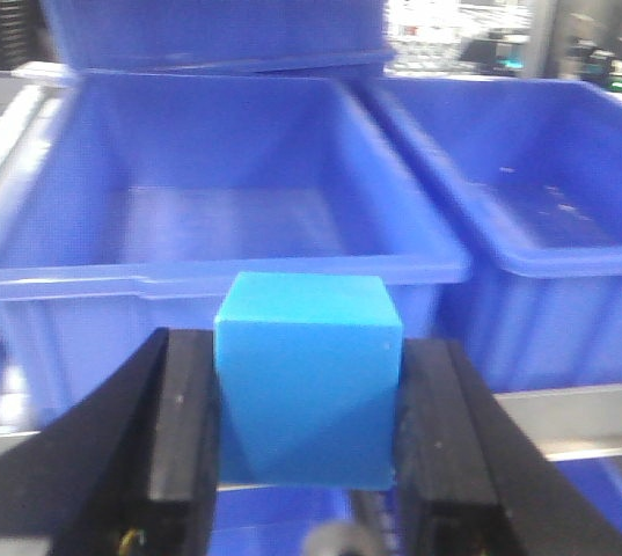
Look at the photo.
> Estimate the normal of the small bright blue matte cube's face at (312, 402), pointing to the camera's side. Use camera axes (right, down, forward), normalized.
[0.04, 0.41, -0.91]
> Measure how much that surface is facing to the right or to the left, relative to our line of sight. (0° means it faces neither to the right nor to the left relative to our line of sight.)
right by 3 degrees
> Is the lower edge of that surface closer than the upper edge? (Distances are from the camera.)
no
